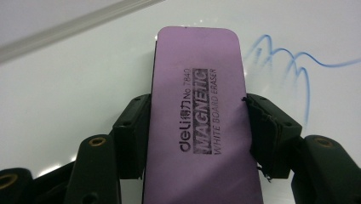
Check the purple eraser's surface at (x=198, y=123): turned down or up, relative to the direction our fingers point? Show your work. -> Normal (right, down, forward): (0.04, -0.38, -0.92)
Fingers: (0.00, -0.30, 0.95)
Result: Up.
